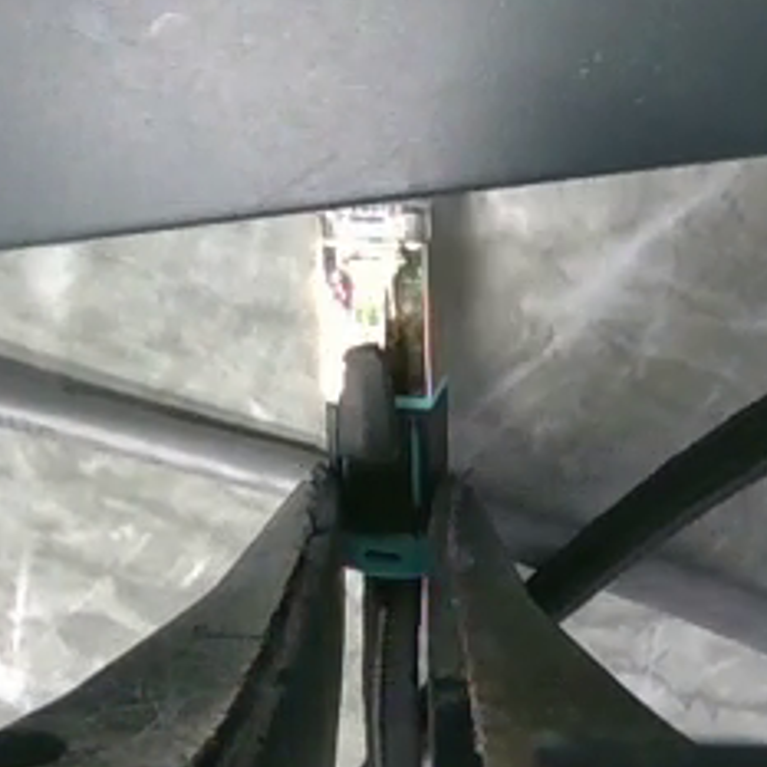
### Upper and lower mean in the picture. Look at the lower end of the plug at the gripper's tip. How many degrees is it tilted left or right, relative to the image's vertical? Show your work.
Ends: lower [399, 579]; upper [362, 206]
Result: 6 degrees right.

